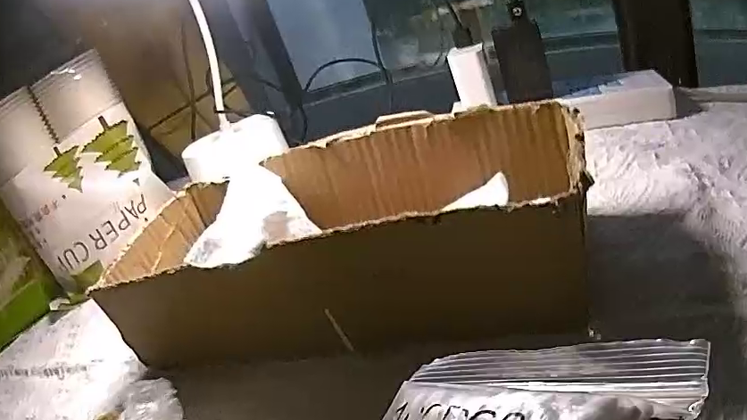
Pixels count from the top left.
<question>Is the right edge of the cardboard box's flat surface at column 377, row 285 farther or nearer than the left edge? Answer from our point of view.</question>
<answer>Nearer</answer>
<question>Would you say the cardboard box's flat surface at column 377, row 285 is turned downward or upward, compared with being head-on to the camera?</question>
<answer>Downward</answer>
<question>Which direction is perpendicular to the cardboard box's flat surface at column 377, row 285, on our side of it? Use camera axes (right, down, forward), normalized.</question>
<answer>[-0.22, 0.59, -0.78]</answer>
